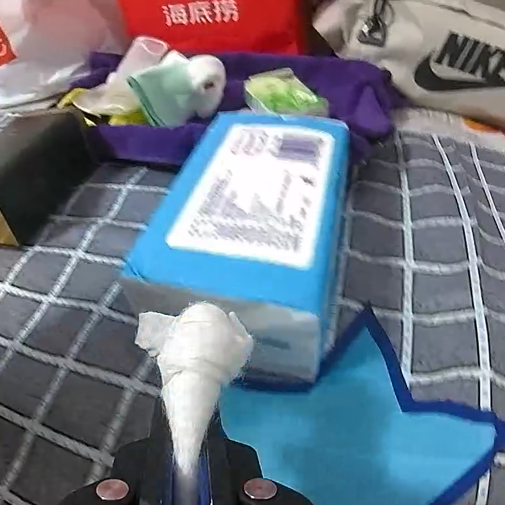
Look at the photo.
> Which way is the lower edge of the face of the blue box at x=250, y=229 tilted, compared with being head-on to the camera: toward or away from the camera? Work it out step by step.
Normal (right, down, forward): [-0.04, -0.70, -0.72]
Result: Toward.
